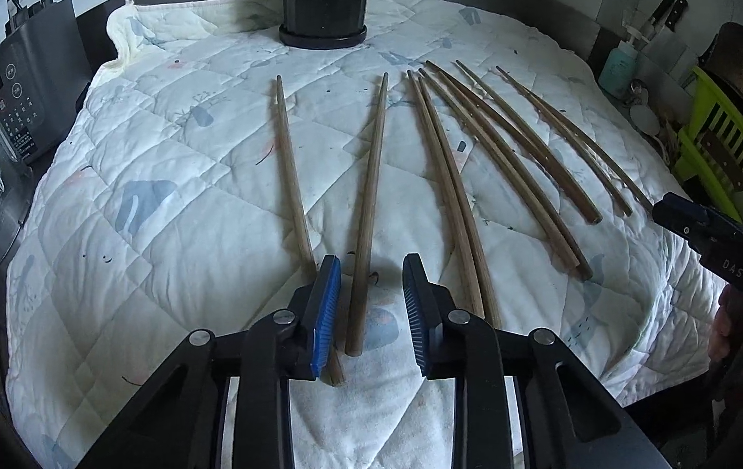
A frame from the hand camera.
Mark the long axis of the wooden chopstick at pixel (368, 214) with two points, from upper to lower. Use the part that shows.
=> (385, 72) and (351, 356)
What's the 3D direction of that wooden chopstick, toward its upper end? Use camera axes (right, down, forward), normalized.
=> [0.09, -0.84, 0.53]
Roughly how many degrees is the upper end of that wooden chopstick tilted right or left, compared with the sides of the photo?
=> 7 degrees right
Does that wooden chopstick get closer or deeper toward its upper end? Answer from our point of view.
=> Deeper
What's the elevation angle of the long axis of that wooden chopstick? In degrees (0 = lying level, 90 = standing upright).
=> 0 degrees
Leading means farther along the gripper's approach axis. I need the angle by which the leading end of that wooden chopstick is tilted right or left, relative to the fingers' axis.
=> 6 degrees right
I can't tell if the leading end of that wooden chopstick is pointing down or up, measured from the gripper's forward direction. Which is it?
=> Up
